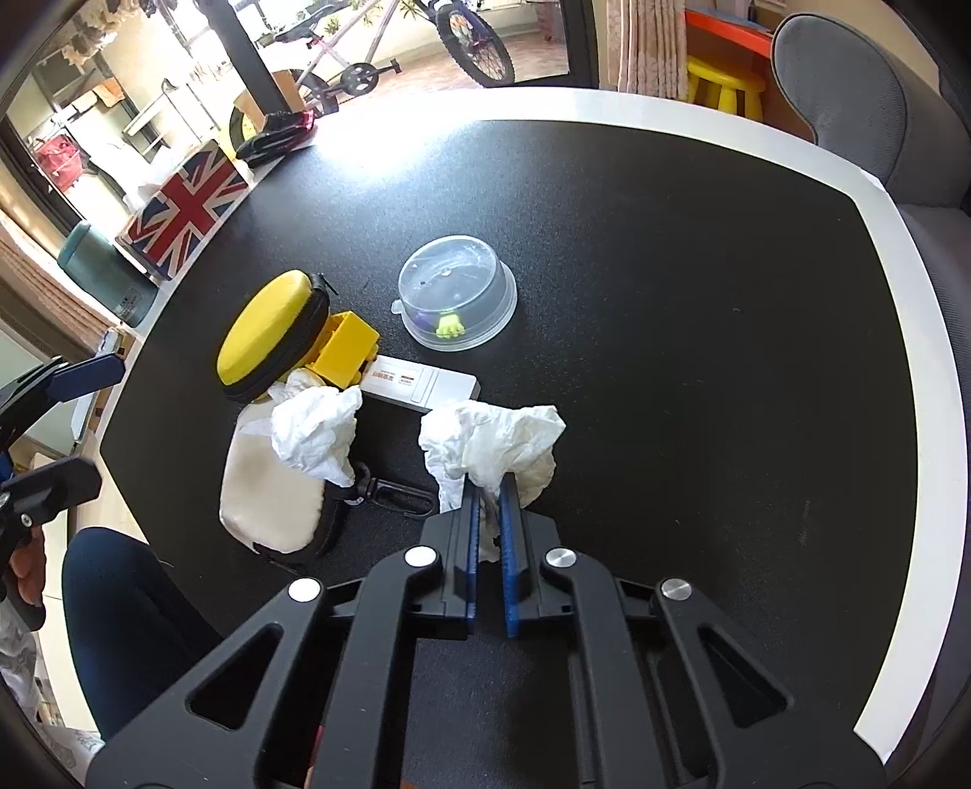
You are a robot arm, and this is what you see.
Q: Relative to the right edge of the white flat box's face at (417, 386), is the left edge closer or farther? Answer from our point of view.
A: farther
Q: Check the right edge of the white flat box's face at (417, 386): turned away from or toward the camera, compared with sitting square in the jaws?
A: toward the camera
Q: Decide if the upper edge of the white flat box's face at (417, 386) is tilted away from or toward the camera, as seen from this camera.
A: away from the camera
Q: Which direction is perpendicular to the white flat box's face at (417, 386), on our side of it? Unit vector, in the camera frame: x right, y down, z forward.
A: x=-0.23, y=-0.40, z=-0.89
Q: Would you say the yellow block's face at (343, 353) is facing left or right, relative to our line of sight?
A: right
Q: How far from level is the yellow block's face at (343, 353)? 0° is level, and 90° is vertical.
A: 62°
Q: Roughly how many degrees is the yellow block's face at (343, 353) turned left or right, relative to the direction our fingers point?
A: right by 41°
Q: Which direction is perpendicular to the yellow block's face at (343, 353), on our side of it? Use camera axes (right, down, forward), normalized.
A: x=0.66, y=0.13, z=-0.74
